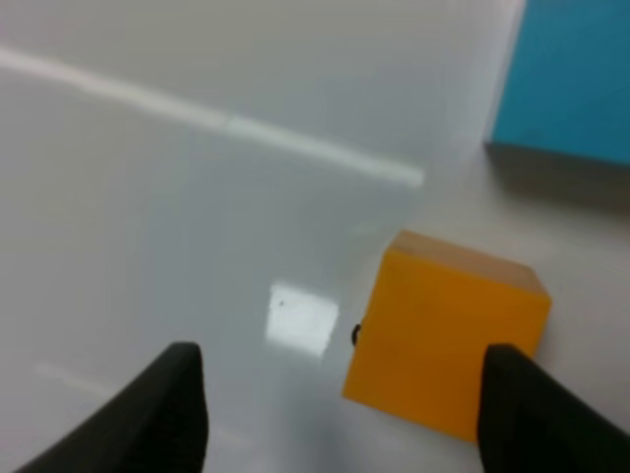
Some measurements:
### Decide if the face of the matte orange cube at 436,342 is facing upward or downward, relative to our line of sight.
down

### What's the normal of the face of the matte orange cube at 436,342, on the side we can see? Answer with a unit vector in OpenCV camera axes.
[-0.26, 0.11, -0.96]

